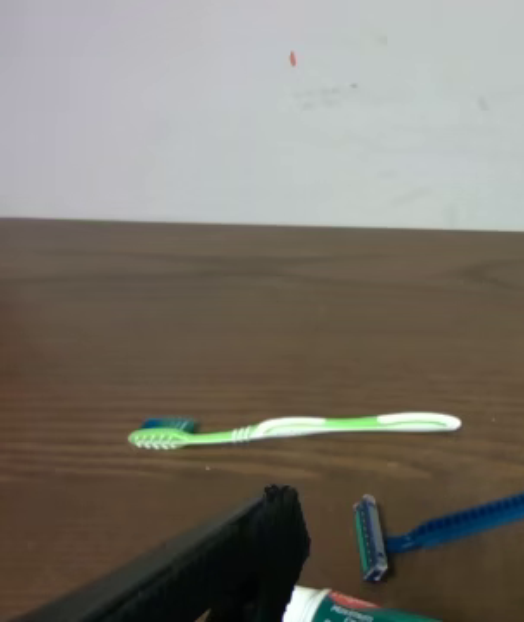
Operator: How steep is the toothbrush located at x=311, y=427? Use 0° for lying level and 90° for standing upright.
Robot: 0°
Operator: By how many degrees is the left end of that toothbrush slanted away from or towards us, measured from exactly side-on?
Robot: 15° away from us
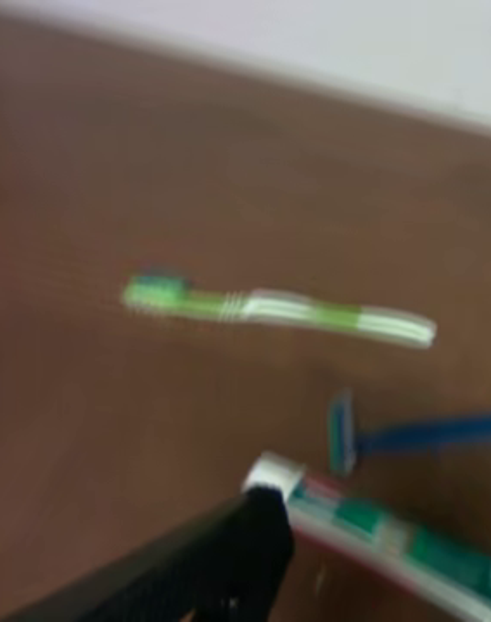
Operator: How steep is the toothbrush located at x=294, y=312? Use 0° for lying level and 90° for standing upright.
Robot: 0°
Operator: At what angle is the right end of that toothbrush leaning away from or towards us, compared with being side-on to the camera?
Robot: 11° towards us
